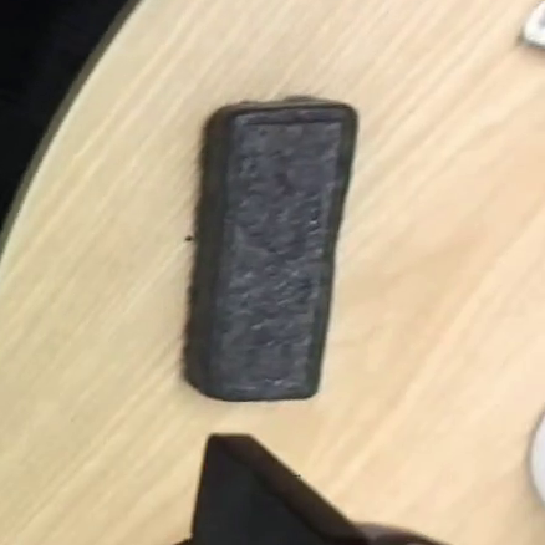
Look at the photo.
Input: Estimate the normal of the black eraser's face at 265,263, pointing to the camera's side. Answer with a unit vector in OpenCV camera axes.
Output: x=0.40, y=0.22, z=-0.89
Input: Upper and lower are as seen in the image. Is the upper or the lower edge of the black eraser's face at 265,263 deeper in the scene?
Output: lower
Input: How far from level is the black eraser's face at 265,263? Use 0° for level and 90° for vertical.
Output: 2 degrees
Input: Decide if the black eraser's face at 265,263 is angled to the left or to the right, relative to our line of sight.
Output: right
